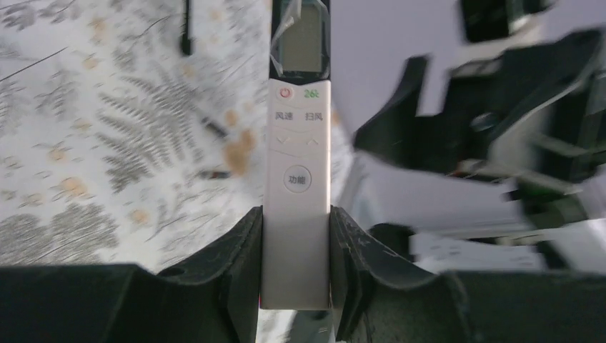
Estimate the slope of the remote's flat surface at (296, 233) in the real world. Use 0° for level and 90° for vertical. 55 deg
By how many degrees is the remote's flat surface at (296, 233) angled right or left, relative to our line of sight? right by 2 deg
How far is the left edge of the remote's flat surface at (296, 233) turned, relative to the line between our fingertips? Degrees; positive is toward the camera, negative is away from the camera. 3
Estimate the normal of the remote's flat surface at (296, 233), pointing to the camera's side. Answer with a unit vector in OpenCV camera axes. [0.06, -0.22, -0.97]
